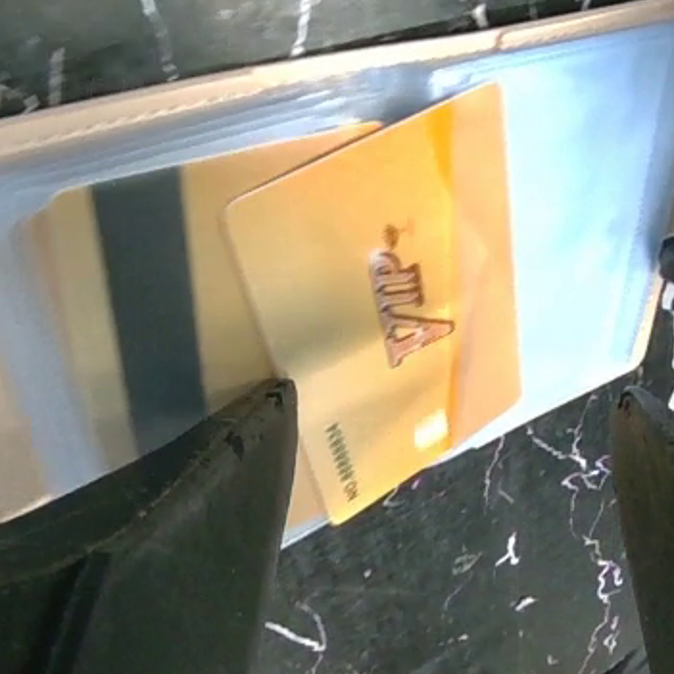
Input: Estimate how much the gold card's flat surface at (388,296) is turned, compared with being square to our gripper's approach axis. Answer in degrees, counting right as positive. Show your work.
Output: Normal (right, down, forward): [0.46, 0.48, -0.75]
Fingers: [0.09, -0.79, 0.60]
Result: 36
